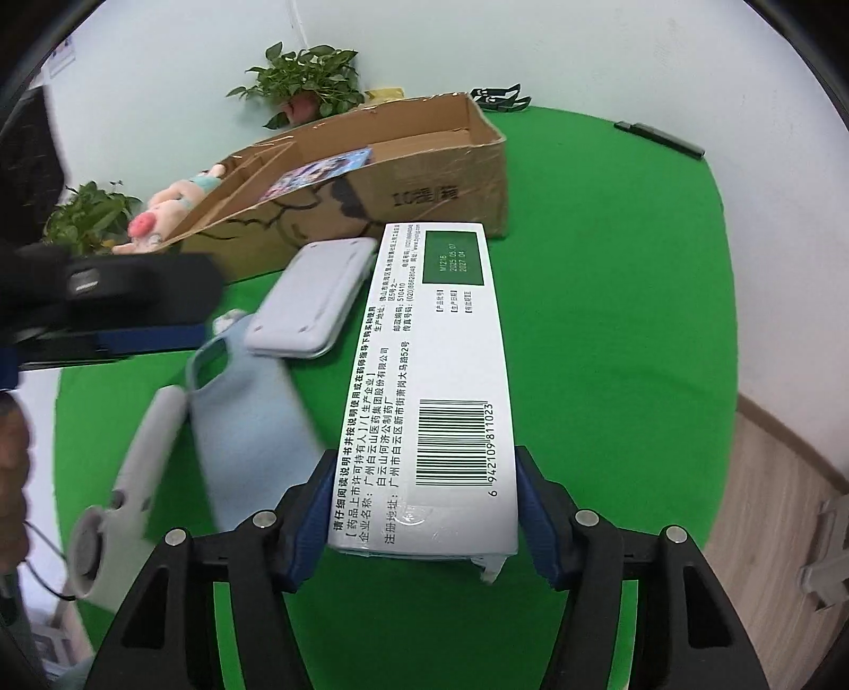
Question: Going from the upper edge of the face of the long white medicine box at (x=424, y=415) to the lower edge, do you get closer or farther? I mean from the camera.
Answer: closer

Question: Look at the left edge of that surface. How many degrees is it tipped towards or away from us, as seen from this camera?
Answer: 1° away from us

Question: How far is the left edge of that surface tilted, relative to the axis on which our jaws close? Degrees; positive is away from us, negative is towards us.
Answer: 1

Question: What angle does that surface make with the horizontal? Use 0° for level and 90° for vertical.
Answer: 7°

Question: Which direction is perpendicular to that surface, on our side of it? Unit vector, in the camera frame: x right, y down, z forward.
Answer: x=-0.02, y=-0.63, z=-0.78

